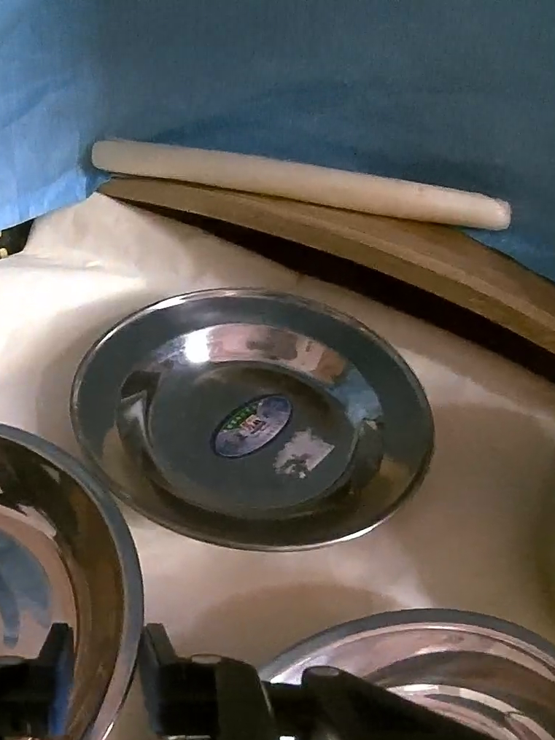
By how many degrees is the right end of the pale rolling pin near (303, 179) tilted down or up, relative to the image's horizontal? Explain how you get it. Ends: right (508, 233); left (91, 161)
Result: 10° down
